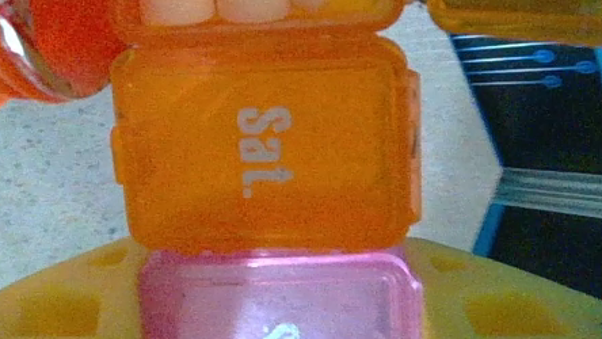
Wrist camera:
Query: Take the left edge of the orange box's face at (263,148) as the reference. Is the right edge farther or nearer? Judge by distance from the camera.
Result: nearer
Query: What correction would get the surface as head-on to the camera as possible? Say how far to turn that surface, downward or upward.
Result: turn it upward by 18 deg
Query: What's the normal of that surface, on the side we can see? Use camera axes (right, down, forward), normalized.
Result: [-0.08, 0.34, -0.94]
